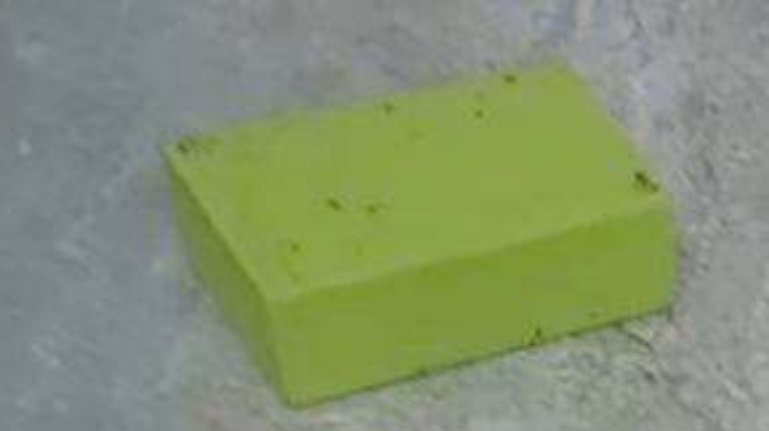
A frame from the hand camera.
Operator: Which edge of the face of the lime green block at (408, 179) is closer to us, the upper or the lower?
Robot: lower
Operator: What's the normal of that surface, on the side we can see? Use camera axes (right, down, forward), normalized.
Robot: (-0.06, -0.83, -0.56)
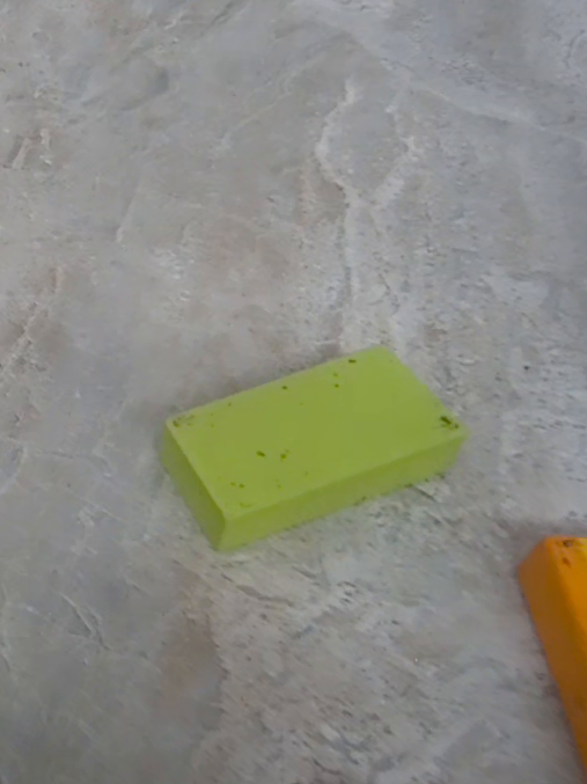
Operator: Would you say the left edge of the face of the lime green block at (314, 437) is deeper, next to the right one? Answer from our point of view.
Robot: no
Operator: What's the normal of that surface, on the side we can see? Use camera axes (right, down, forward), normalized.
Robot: (0.18, -0.64, -0.75)
